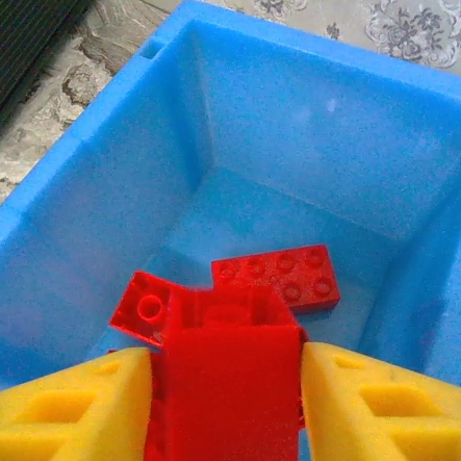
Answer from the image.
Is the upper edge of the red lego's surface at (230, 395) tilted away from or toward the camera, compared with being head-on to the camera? toward
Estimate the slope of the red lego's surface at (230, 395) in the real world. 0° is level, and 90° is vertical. 34 degrees
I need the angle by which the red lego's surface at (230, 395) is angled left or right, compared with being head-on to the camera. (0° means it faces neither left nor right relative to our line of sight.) 3 degrees right
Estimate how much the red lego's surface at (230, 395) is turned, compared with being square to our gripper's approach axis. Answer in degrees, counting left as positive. -2
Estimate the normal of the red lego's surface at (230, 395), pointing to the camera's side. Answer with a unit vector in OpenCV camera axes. (0.05, 0.12, -0.99)
